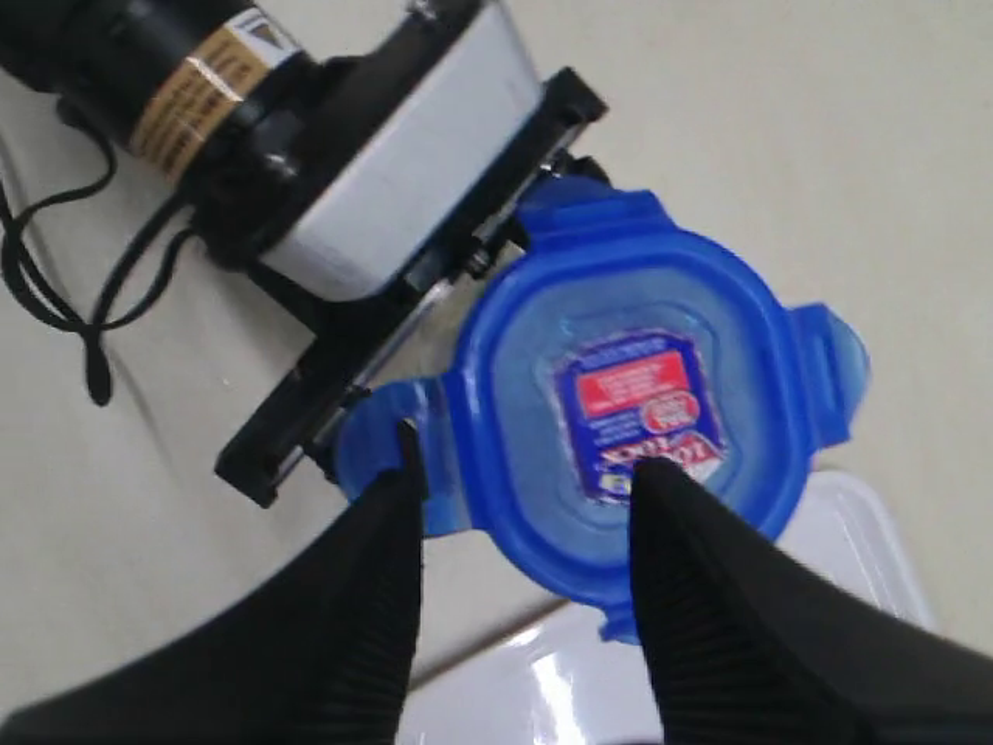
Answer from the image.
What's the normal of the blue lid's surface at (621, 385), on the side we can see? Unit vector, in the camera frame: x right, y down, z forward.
(0.22, 0.00, -0.98)
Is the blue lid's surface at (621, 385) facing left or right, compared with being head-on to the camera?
right
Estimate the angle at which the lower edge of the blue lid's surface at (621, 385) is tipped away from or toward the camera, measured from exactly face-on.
away by 1 degree
